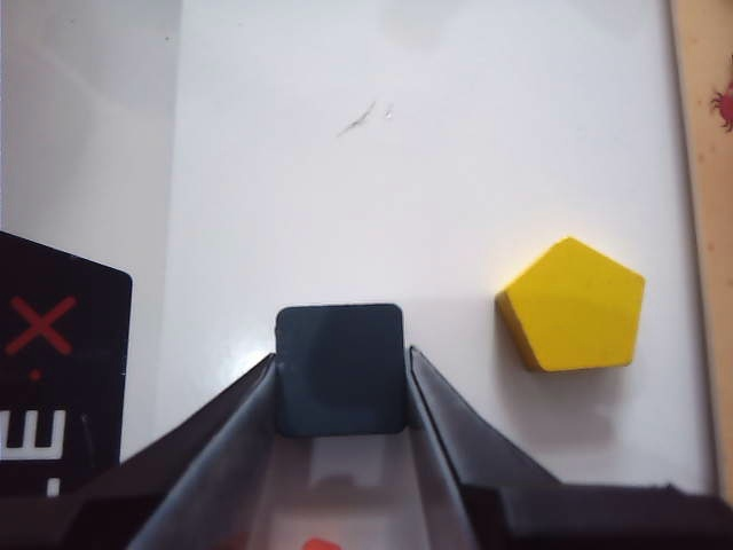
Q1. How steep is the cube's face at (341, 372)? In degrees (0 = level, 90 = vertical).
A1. 5°

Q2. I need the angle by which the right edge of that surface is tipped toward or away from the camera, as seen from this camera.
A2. 4° toward

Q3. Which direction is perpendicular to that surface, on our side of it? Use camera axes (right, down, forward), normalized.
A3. x=-0.03, y=-0.15, z=-0.99

